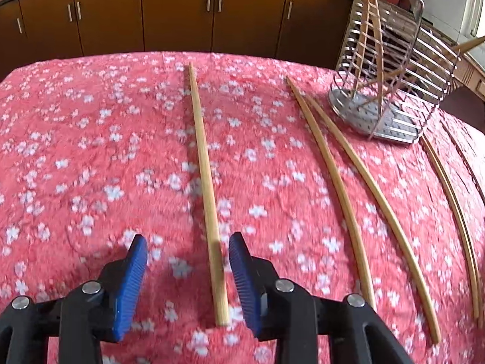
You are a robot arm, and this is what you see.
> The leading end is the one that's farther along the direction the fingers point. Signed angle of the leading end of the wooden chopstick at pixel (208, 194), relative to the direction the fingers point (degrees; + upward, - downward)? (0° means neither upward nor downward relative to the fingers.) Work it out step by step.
Ends: upper (190, 62); lower (222, 326)
Axis, lower to upper (right, down, forward): [-0.19, -0.79, 0.59]
Fingers: [-0.22, -0.28, 0.94]
Result: 36
